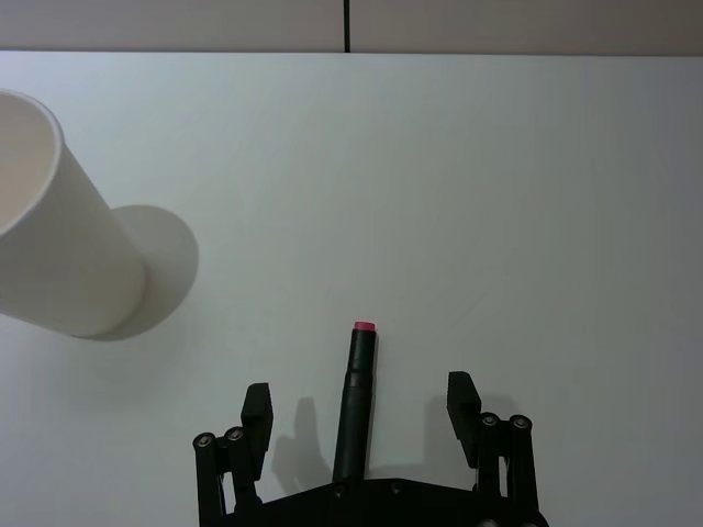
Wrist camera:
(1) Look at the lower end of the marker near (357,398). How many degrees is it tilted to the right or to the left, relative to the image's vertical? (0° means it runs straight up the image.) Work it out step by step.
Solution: Ends: lower (348,483); upper (365,321)
Result: to the left by 6°
